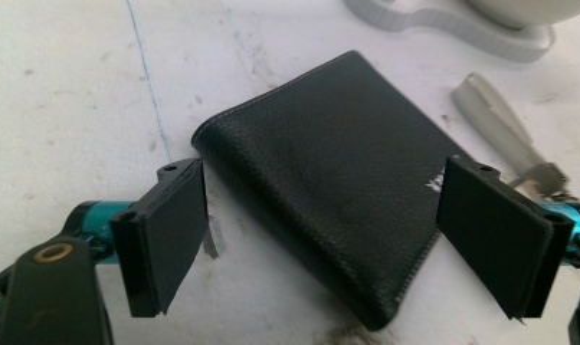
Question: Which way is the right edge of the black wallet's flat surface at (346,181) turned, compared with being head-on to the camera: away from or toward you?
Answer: away from me

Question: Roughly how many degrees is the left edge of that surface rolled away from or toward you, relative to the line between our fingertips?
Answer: 18 deg toward me

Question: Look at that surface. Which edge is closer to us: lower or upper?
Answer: the lower edge

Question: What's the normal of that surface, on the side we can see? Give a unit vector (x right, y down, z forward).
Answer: [0.30, -0.52, -0.80]

